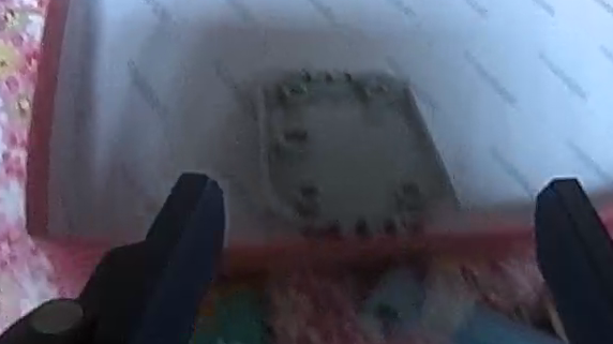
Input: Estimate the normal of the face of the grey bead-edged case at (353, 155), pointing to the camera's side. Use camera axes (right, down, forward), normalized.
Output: [0.09, -0.75, -0.65]
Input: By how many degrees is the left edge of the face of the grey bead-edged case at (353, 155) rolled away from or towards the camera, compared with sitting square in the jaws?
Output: 7 degrees towards
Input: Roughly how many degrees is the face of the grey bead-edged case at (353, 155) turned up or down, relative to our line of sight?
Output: 51 degrees up
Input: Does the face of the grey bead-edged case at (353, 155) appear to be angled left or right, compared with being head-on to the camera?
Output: right
